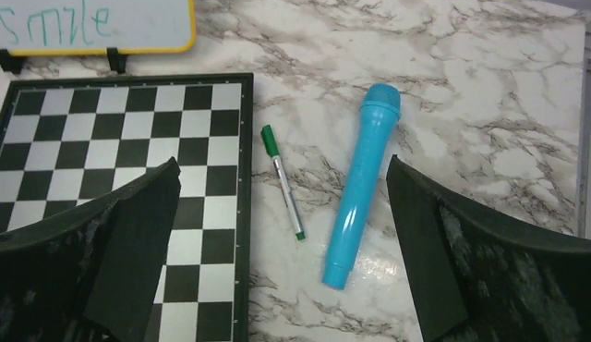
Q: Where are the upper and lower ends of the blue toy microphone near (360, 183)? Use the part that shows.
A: (385, 84) and (334, 288)
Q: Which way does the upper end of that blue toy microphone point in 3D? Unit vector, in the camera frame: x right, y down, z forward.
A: [0.29, -0.94, 0.19]
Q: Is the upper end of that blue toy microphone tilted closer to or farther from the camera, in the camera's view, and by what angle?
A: farther by 13°
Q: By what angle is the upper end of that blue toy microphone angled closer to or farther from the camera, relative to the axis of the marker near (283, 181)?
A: farther by 3°
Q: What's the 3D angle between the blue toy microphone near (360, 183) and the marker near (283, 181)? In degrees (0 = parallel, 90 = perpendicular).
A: 36°
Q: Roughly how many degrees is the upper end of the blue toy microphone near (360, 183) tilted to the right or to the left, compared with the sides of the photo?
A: right by 14°
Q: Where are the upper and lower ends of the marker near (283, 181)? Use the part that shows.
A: (264, 126) and (302, 239)
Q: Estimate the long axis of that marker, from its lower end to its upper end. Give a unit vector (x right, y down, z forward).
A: [-0.32, -0.92, 0.24]
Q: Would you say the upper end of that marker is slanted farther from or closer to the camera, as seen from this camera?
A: farther
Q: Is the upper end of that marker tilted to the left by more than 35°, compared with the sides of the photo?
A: no
